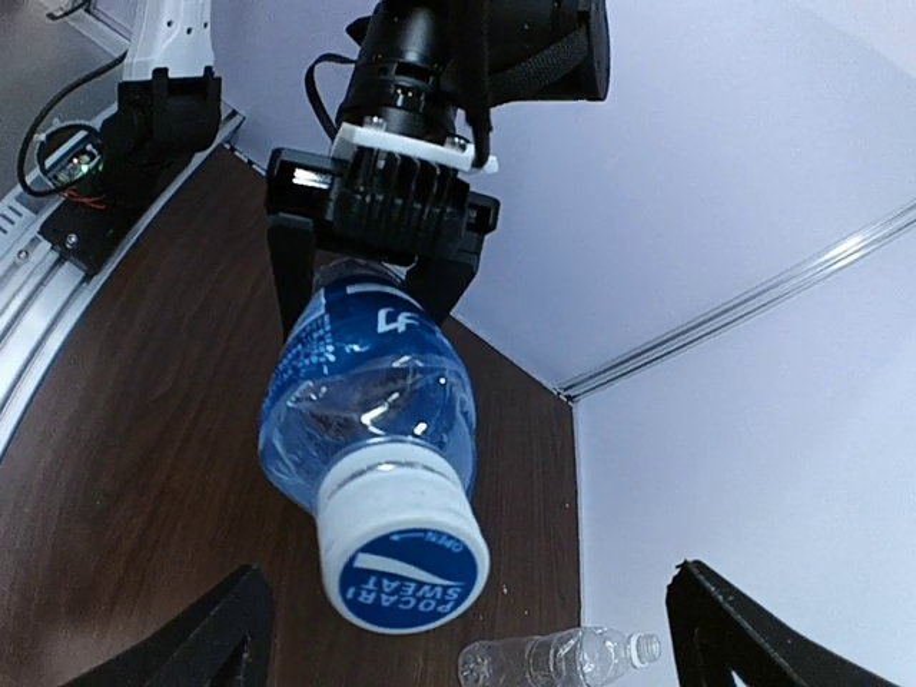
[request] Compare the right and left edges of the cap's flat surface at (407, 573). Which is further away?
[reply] Right
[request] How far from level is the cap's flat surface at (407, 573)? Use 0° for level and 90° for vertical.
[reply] 56°
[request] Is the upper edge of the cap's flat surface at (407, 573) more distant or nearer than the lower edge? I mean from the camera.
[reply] Nearer
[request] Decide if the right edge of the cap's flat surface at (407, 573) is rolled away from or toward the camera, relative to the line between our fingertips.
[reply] Away
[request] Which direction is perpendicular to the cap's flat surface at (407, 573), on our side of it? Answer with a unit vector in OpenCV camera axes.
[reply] [0.21, 0.29, -0.93]
